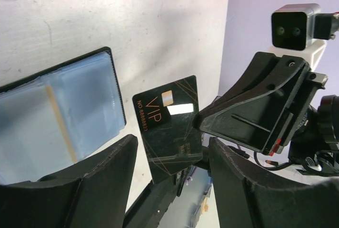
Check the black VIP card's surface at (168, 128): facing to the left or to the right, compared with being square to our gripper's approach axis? Right
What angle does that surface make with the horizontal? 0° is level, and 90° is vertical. 42°
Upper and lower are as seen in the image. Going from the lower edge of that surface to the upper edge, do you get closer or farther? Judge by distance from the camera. Closer
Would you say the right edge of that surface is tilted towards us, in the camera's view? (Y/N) N
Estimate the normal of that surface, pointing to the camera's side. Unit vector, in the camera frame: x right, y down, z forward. (0.33, 0.33, -0.88)
